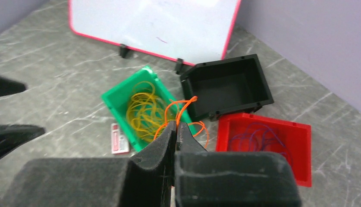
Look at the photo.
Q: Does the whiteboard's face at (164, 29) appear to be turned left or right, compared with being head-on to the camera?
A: Left
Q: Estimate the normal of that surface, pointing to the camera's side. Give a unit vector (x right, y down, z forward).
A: [-0.27, 0.33, -0.90]
